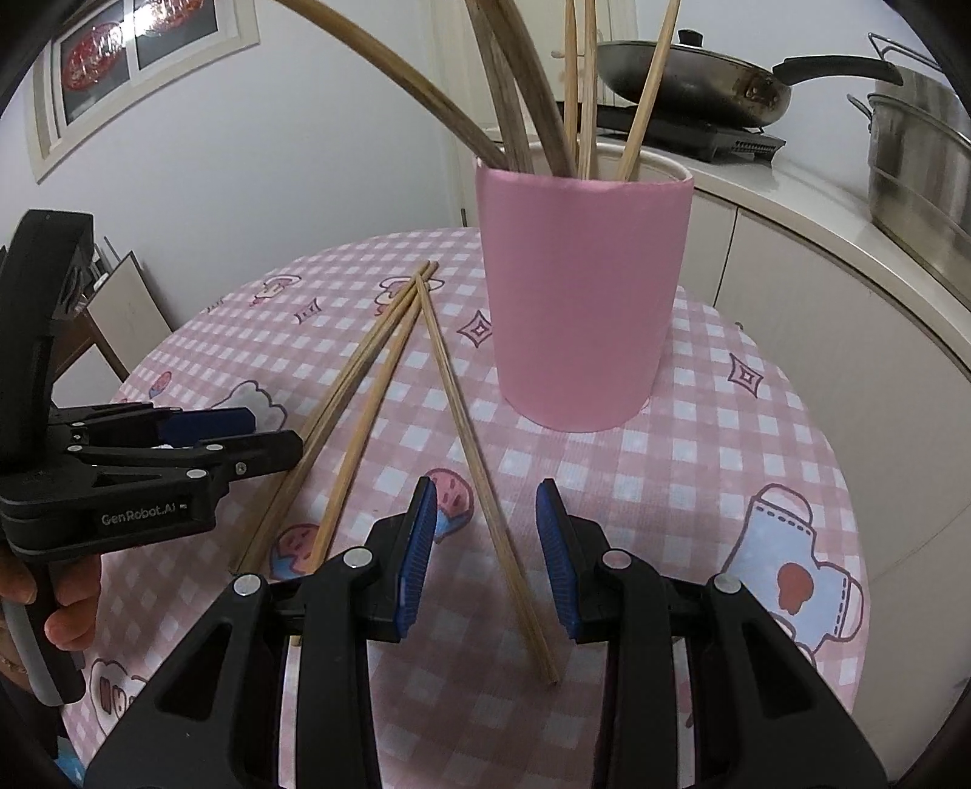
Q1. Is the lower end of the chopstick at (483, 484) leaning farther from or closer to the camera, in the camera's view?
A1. closer

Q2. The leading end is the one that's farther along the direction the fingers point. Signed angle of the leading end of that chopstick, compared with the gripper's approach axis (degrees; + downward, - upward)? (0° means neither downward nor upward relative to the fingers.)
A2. -31

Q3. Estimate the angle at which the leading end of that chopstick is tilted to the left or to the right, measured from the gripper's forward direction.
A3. left by 18°

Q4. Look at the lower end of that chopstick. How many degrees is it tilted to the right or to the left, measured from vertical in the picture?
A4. right by 18°

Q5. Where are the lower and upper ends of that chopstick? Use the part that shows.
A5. (552, 684) and (419, 279)

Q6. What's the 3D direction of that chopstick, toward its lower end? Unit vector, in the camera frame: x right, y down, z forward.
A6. x=0.27, y=0.69, z=-0.67

